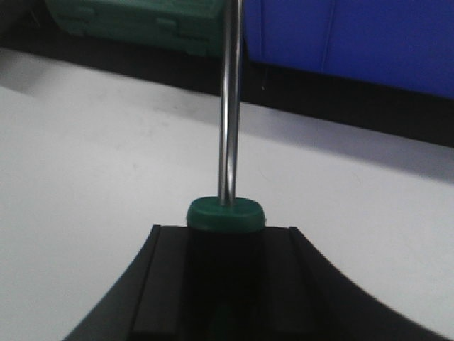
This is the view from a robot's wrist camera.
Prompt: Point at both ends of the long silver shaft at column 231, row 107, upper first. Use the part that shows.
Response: column 233, row 0 and column 228, row 205

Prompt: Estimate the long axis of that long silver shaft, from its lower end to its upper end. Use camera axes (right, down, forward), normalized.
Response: [0.02, -1.00, -0.04]

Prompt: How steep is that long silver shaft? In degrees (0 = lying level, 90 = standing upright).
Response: 35°.

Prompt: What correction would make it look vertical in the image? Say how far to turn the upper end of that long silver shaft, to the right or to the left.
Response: Turn it 1° left.

